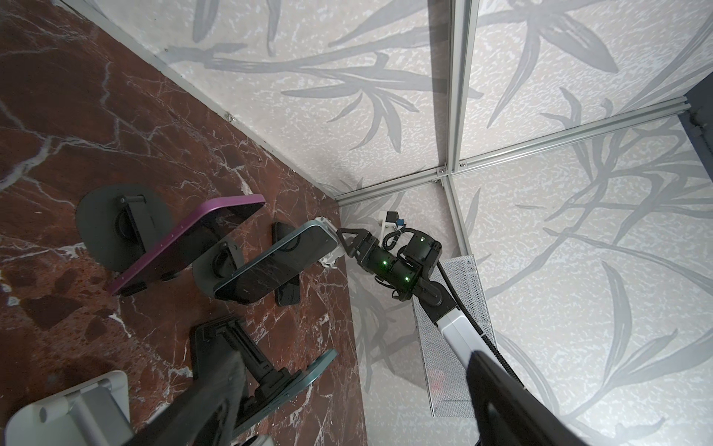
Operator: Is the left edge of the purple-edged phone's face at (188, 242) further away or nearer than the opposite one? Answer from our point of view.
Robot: nearer
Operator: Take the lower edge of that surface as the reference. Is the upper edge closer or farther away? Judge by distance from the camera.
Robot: closer
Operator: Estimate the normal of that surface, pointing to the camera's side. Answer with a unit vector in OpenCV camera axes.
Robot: (0.52, 0.85, -0.02)
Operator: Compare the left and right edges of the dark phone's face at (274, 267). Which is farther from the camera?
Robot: right
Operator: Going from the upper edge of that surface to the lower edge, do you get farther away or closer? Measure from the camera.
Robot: farther away
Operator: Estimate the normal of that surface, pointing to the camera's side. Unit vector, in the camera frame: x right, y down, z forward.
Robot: (0.42, 0.73, -0.53)
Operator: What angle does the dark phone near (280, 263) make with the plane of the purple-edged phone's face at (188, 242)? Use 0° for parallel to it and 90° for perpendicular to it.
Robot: 1°
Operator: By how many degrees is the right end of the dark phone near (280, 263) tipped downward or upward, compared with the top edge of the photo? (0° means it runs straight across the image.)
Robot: up by 34°
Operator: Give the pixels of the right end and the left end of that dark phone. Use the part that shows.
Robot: (332, 228) and (220, 304)
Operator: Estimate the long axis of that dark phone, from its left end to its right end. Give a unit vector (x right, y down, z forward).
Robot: (0.85, -0.53, -0.06)
